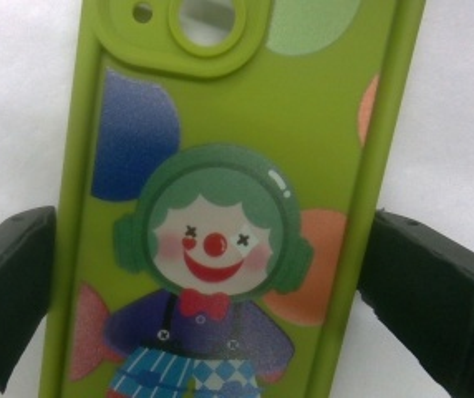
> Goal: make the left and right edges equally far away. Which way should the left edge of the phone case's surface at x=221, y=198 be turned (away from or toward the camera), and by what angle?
turn it 8° away from the camera
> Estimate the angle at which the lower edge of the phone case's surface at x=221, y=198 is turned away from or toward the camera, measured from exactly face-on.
9° away from the camera
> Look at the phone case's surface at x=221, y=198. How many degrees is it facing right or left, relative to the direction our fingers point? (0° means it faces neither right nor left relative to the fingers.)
0°
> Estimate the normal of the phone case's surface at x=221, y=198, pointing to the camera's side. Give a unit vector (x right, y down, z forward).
(0.17, 0.16, -0.97)
